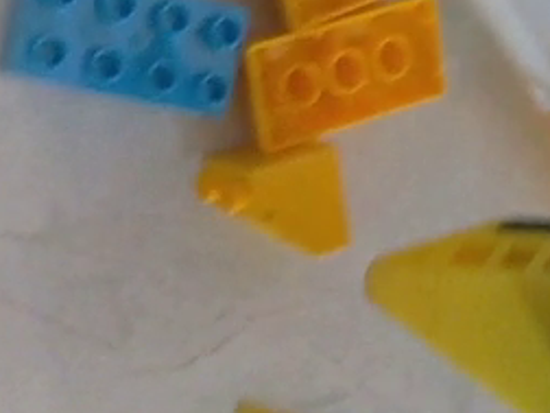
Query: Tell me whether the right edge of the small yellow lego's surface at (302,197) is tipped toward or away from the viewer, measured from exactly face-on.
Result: away from the viewer
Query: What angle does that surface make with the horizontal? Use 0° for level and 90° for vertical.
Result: 2°
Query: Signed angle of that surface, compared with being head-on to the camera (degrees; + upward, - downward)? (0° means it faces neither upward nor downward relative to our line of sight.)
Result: -12
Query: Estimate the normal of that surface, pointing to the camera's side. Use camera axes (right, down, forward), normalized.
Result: [0.47, 0.20, -0.86]
